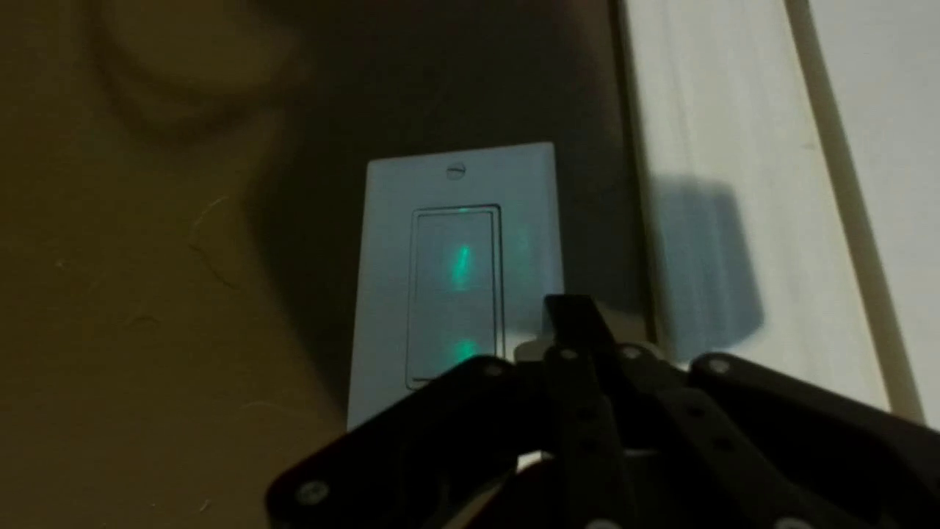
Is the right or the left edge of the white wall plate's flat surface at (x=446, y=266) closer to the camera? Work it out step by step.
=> Normal (right, down, forward): [-0.20, -0.35, -0.92]
Result: right
